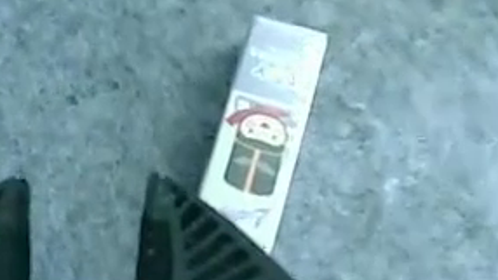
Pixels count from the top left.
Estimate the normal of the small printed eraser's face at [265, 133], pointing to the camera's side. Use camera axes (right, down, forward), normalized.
(0.16, -0.25, -0.96)

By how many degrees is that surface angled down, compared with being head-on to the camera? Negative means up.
-15

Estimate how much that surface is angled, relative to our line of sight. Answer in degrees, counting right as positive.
11

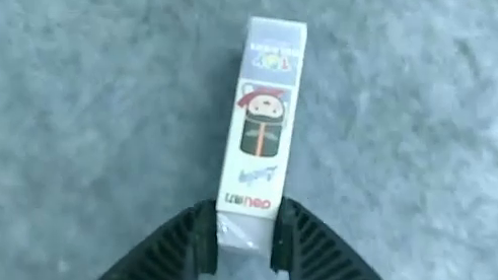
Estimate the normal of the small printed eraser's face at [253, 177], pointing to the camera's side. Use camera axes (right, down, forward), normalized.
(-0.09, 0.08, -0.99)

